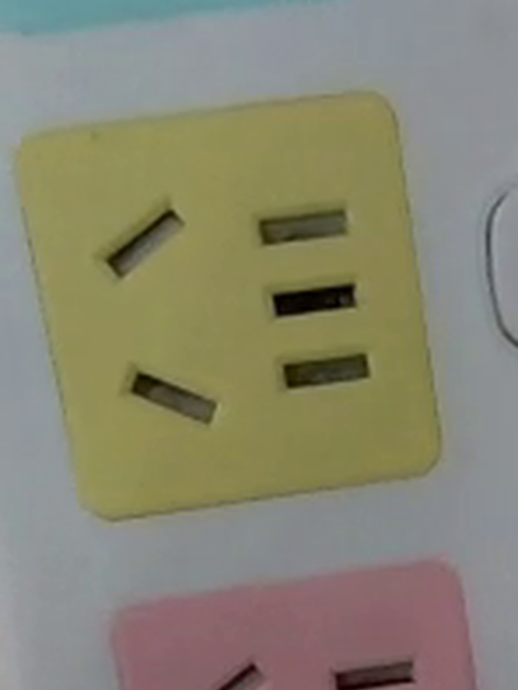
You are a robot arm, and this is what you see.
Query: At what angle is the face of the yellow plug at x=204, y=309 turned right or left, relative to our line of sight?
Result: 8° left
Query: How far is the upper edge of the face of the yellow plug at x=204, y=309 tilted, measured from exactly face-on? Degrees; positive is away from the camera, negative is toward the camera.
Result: 5
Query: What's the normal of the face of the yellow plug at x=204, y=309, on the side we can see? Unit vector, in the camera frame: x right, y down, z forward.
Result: [-0.10, -0.07, -0.99]
